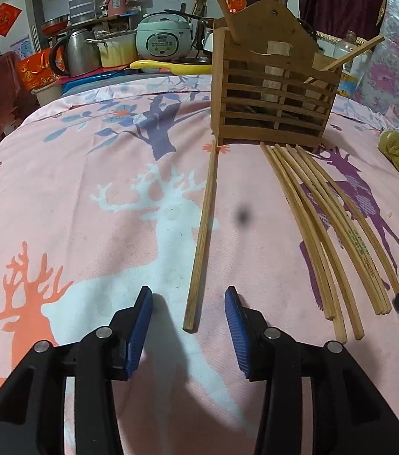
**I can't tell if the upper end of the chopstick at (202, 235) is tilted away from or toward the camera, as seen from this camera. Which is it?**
away

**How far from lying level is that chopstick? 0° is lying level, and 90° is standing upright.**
0°

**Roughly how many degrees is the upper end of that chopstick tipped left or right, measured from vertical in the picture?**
9° right

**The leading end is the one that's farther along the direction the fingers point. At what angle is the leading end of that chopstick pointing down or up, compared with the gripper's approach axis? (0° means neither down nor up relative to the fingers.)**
40° up

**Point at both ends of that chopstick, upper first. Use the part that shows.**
(216, 138) and (187, 332)

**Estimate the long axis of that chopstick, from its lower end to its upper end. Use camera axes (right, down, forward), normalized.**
(0.13, -0.78, 0.61)

